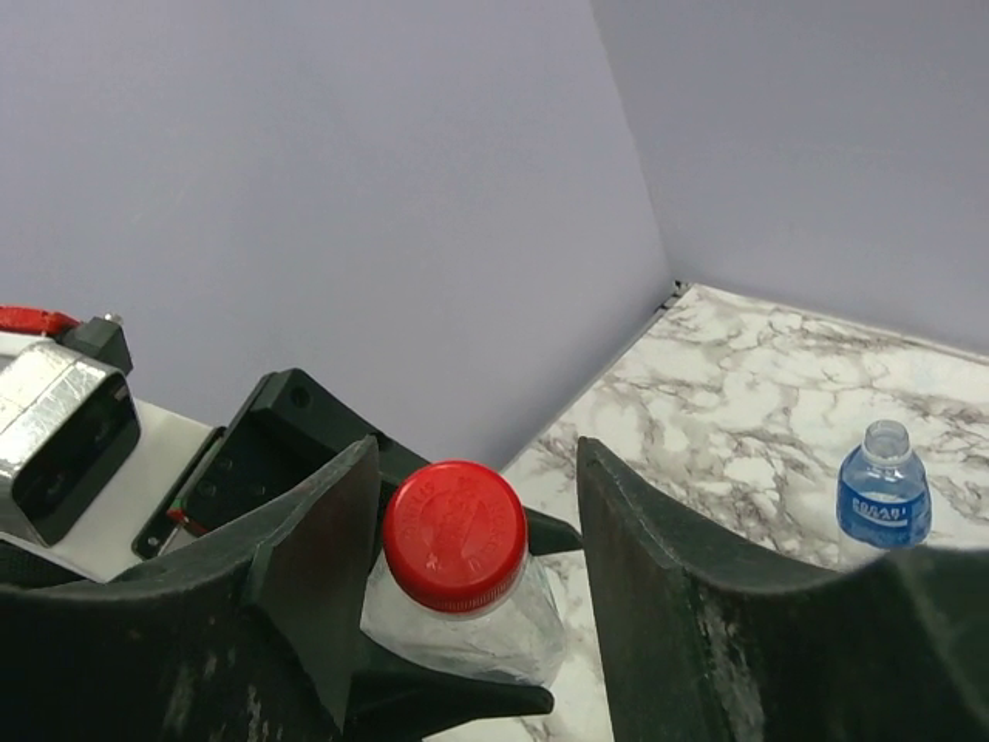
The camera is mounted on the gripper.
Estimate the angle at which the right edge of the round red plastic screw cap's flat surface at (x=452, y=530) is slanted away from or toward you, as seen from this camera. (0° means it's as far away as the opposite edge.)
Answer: 2° away
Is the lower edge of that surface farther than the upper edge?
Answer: no
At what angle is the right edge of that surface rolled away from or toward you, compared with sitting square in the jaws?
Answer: 7° away
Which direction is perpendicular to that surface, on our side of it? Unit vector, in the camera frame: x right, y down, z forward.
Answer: x=0.09, y=-0.52, z=-0.85
